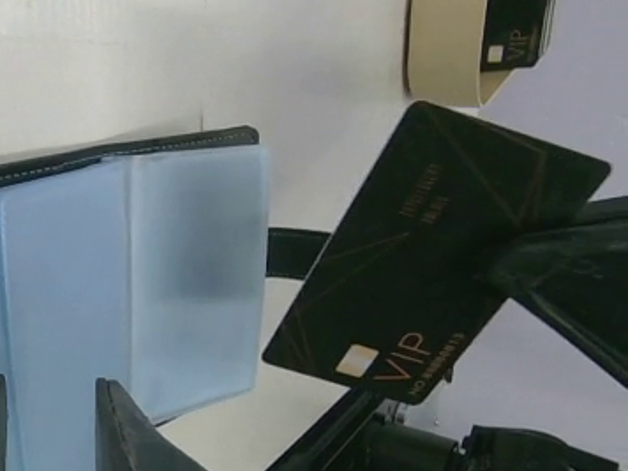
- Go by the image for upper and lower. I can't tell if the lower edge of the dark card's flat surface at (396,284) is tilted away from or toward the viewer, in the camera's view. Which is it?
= away
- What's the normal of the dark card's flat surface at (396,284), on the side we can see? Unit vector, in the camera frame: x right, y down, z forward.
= [-0.03, 0.38, -0.93]
